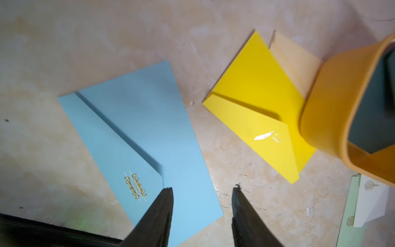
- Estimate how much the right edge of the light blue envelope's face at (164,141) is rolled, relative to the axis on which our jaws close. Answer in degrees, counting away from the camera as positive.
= 17
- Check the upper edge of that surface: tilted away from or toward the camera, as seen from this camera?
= toward
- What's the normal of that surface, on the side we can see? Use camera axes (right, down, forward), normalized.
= [0.28, 0.21, -0.94]
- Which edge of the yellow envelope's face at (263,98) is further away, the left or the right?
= right
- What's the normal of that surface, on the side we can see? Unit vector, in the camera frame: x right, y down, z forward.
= [0.30, 0.20, -0.93]
